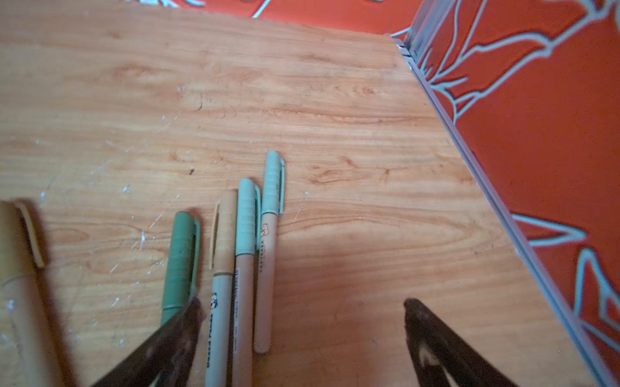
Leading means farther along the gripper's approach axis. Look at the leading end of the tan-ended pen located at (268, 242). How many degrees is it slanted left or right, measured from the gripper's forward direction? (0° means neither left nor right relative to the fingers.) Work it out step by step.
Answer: Ends: upper (276, 151); lower (259, 353)
Axis, lower to upper (right, down, forward): (-0.01, -0.87, 0.50)
Fingers: (-0.04, -0.47, 0.88)
Result: right by 1 degree
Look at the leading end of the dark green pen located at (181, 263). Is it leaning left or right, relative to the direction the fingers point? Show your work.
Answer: Ends: upper (188, 211); lower (174, 323)
Axis, lower to upper (right, down, forward): (-0.17, -0.86, 0.49)
Fingers: (-0.04, -0.47, 0.88)
Result: left
